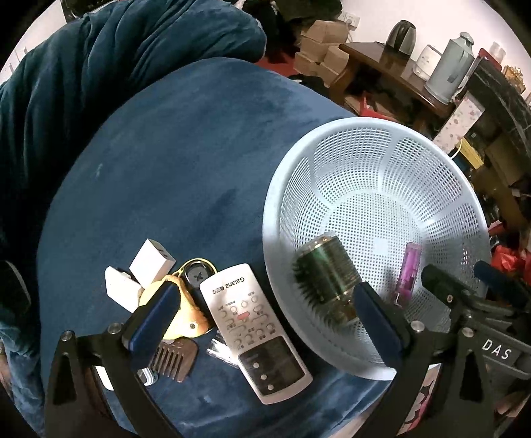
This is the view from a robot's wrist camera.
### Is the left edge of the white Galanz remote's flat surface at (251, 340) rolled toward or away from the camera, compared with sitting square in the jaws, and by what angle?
1° toward

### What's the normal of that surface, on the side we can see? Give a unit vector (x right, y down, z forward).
x=0.02, y=-0.45, z=-0.89

